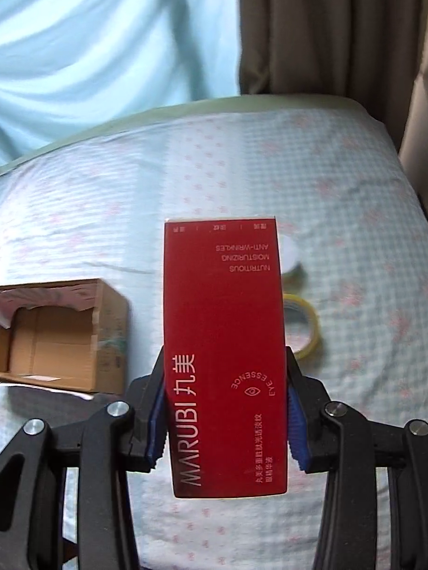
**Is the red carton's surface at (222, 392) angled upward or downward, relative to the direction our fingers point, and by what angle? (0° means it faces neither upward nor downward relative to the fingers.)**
26 deg up

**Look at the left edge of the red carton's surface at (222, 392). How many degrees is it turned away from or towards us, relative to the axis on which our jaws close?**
1 deg towards

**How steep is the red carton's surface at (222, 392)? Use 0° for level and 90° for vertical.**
15 deg

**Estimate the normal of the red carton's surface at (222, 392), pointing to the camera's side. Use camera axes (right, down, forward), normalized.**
[-0.01, -0.18, -0.98]

